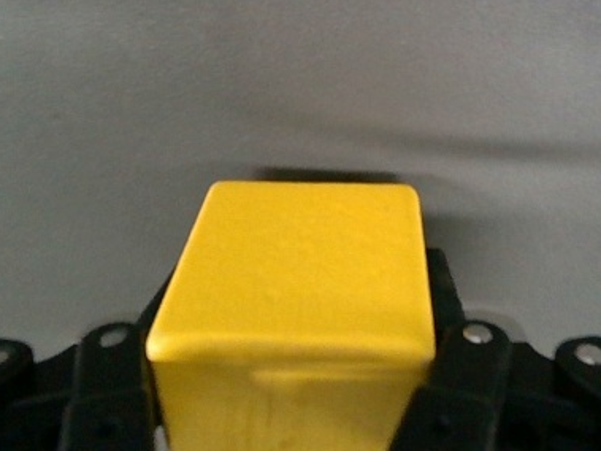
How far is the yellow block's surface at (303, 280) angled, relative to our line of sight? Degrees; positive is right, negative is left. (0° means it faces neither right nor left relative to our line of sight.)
-2
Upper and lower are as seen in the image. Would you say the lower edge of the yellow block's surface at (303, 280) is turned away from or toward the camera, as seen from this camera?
toward the camera
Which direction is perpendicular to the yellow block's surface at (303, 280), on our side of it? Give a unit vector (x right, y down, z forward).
x=-0.03, y=-0.77, z=-0.63
